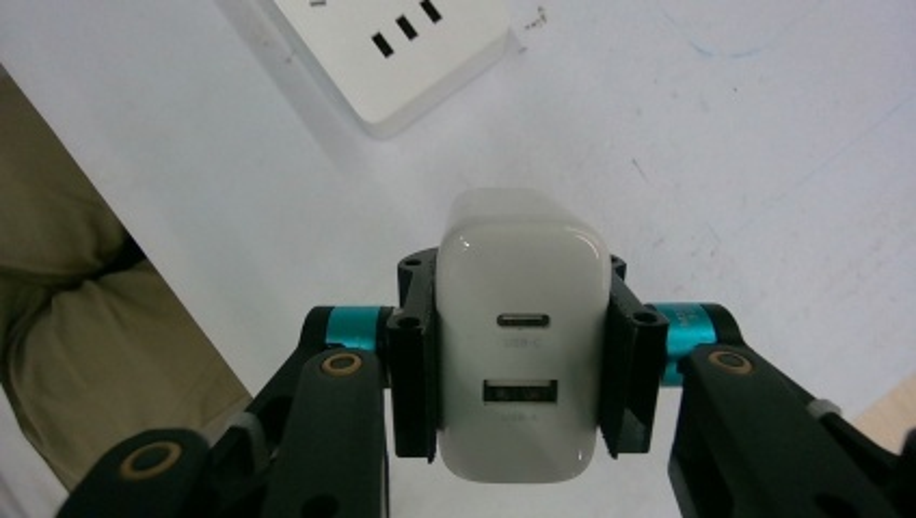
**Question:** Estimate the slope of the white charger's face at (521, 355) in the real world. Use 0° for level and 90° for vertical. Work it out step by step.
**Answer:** Normal (right, down, forward): x=-0.01, y=0.24, z=-0.97
Up: x=0.03, y=-0.01, z=-1.00
Result: 15°

